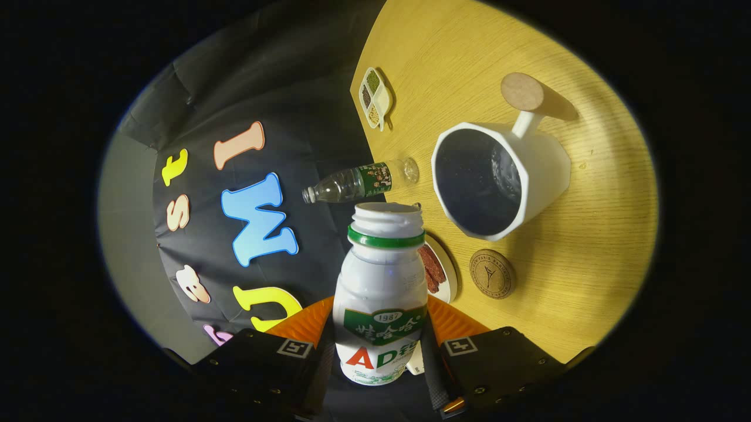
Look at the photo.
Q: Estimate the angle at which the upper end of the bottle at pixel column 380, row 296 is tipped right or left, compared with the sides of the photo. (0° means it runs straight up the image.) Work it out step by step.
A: Ends: upper column 390, row 202; lower column 370, row 385
Result: right by 6 degrees
